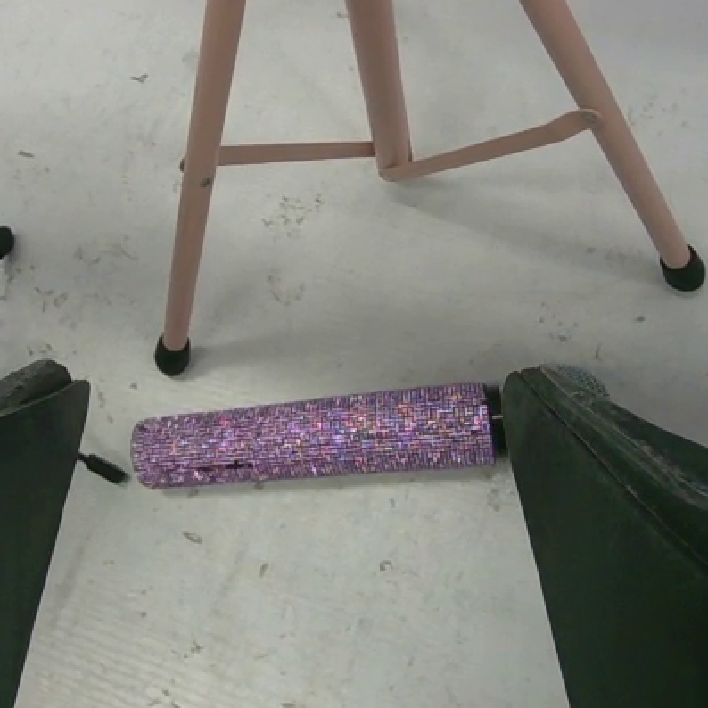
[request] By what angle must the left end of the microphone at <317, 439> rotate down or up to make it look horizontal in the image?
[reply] Turn it 5° up.
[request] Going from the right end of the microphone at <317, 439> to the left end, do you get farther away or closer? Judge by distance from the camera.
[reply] Farther away.
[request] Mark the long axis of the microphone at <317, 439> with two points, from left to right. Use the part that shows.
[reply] <132, 457> and <503, 421>
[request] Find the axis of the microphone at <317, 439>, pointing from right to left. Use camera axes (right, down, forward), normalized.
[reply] [-0.98, 0.12, 0.13]
